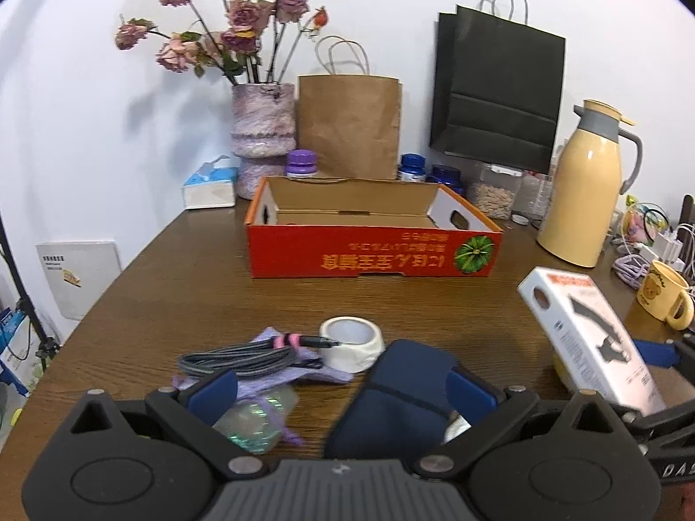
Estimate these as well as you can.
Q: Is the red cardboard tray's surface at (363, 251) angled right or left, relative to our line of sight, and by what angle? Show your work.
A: Normal (right, down, forward): (0.13, 0.53, -0.84)
Result: 12° right
